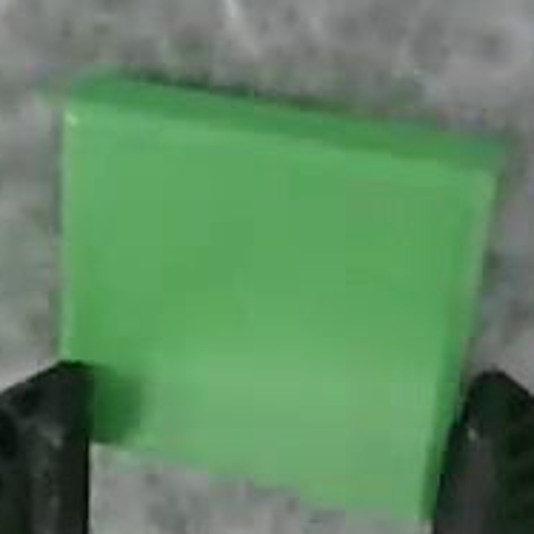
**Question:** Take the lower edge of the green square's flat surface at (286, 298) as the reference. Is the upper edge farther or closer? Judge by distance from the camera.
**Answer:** Closer.

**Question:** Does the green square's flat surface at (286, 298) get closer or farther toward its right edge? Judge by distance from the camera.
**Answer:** Closer.

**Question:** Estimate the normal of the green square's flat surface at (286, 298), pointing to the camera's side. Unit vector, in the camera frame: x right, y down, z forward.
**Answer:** x=-0.18, y=0.49, z=-0.85

